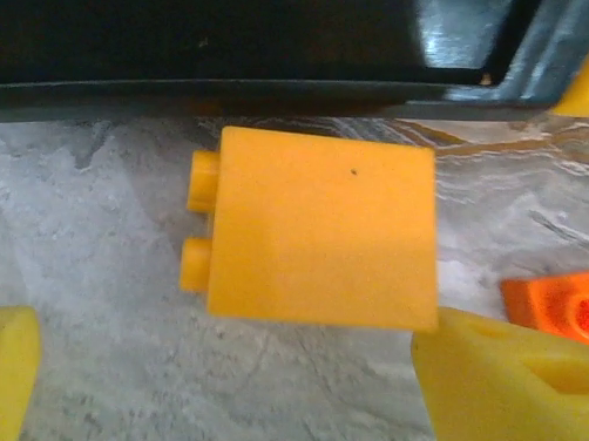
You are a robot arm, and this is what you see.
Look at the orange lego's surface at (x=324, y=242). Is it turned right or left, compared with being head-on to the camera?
Right.

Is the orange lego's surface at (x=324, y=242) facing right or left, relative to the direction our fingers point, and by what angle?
8 degrees right.

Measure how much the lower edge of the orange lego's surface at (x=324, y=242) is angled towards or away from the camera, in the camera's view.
5 degrees towards the camera.

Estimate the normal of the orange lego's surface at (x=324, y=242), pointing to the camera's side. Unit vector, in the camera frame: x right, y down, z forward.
(0.25, -0.12, -0.96)

